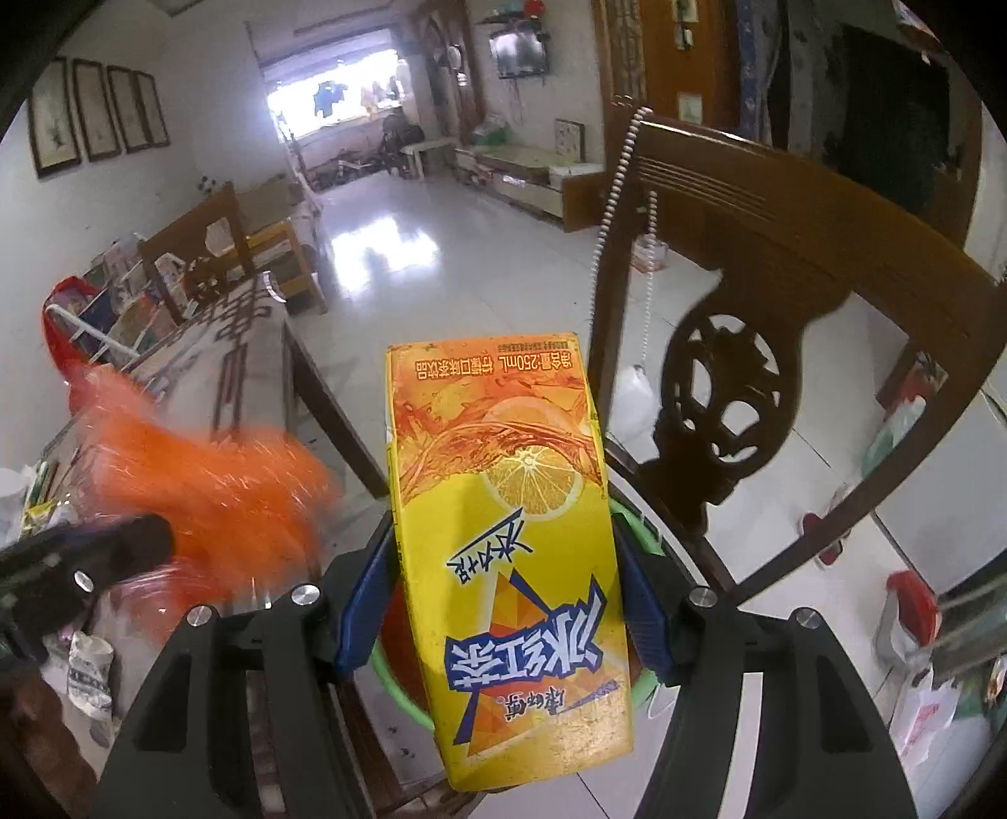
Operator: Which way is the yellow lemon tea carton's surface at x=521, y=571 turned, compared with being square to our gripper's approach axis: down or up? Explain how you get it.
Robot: Normal (right, down, forward): (0.11, -0.32, -0.94)
Fingers: (0.00, -0.22, 0.98)
Result: up
